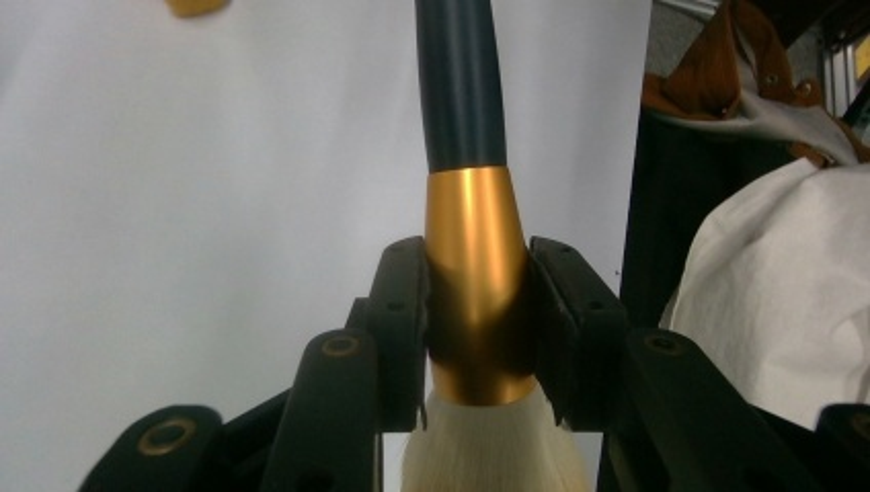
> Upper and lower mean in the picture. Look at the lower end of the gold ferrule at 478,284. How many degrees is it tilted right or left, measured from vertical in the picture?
3 degrees right
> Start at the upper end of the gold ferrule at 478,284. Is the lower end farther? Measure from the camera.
yes
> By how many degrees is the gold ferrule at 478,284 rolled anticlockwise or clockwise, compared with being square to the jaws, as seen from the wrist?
3 degrees anticlockwise
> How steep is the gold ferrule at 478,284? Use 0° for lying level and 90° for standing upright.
19 degrees
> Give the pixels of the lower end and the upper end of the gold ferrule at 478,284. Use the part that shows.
484,404 and 472,169
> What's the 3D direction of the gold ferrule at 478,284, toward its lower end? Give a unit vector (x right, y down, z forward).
[0.06, 1.00, 0.08]
